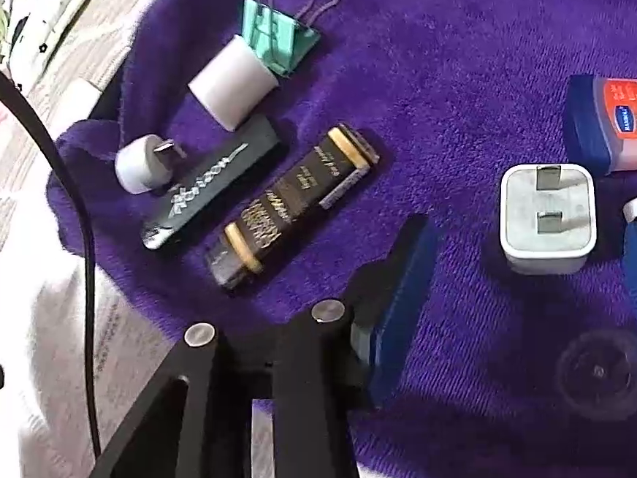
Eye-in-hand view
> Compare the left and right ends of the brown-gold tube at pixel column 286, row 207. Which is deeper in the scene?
Left.
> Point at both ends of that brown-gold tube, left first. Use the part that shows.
column 211, row 277 and column 365, row 139
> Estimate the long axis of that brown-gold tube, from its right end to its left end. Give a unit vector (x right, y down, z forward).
[-0.74, 0.65, 0.15]
